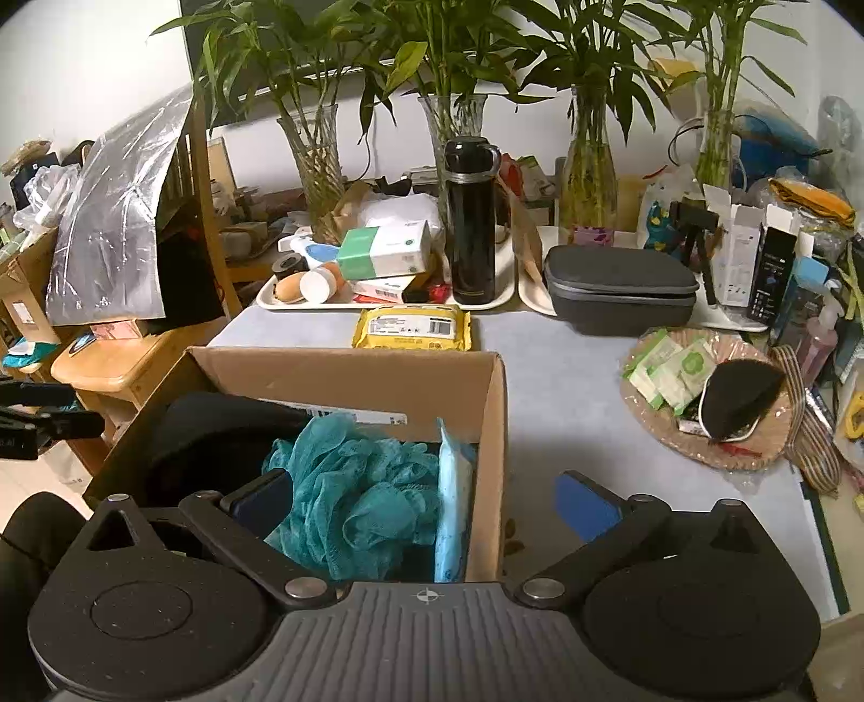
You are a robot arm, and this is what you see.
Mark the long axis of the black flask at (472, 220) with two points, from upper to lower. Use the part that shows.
(470, 136) and (472, 304)
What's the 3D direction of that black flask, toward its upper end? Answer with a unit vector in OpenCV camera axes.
(-0.05, -0.76, -0.65)
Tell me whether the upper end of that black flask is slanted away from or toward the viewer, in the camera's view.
Toward
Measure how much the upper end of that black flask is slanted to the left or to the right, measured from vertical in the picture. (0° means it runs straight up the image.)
1 degree left
